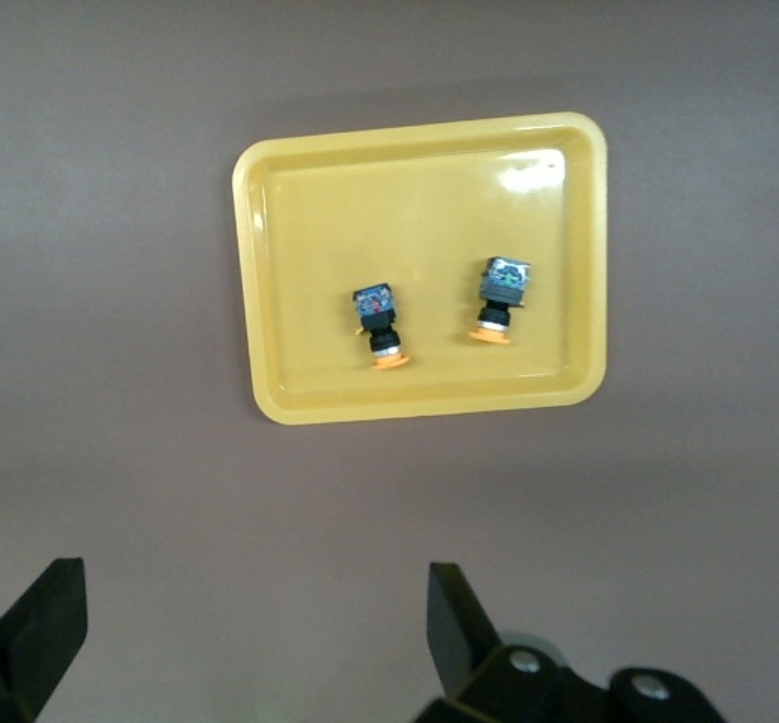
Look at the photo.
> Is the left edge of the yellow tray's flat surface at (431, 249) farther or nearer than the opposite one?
nearer
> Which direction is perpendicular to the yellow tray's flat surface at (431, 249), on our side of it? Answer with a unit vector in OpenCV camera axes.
(0.10, 0.17, -0.98)
